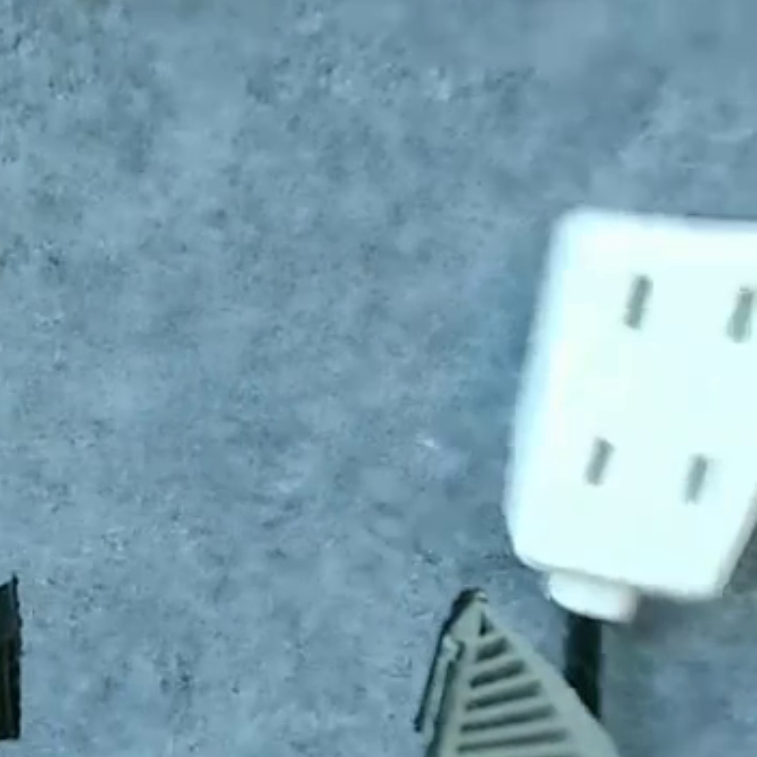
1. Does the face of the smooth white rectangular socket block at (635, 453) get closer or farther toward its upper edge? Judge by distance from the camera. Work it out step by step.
Normal (right, down, forward): (-0.09, 0.22, -0.97)
Result: closer
